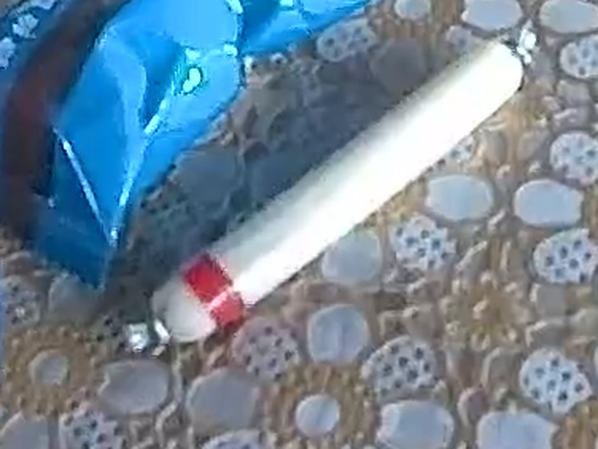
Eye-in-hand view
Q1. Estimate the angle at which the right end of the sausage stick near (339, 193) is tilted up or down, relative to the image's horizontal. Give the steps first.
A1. Ends: right (516, 52); left (160, 331)
Result: up by 38 degrees

